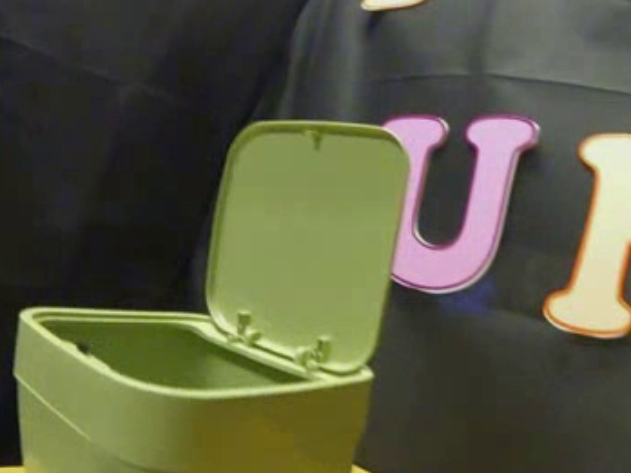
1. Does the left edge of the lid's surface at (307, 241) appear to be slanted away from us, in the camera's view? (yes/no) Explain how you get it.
Normal (right, down, forward): (-0.64, -0.07, -0.77)
Result: Yes.
